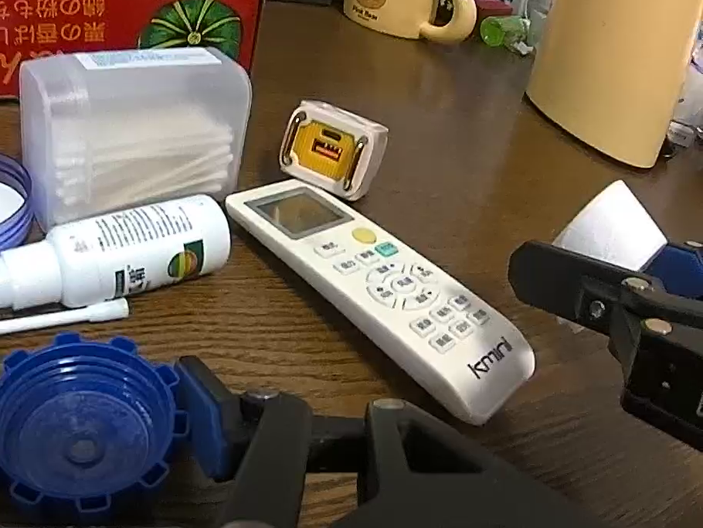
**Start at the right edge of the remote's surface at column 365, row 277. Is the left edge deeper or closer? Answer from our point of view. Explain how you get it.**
Normal (right, down, forward): (0.23, -0.80, -0.55)
Result: closer

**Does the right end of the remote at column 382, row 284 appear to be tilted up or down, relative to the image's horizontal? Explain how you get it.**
Ends: right column 513, row 398; left column 242, row 175
Result: down

